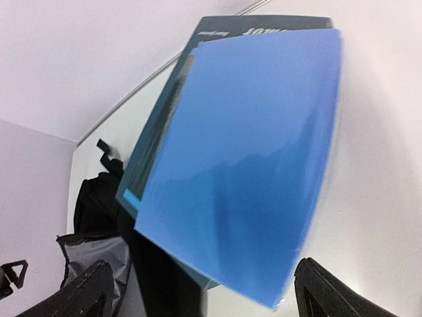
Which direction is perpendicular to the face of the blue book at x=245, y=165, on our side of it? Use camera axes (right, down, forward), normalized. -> [-0.55, -0.28, -0.78]
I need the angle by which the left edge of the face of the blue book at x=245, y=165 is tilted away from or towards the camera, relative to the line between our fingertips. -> away from the camera by 35 deg
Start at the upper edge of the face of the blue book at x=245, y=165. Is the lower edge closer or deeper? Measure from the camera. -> closer
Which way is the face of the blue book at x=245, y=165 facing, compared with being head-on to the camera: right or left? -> left
